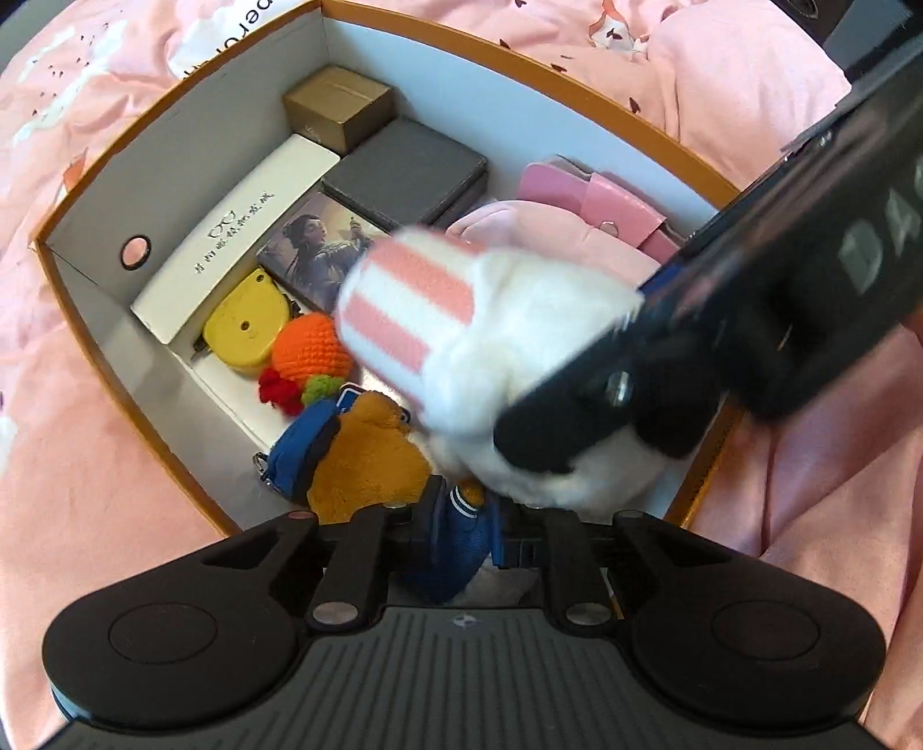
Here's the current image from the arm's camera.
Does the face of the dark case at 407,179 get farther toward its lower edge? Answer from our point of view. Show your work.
Normal (right, down, forward): [0.04, -0.22, -0.97]
Result: No.
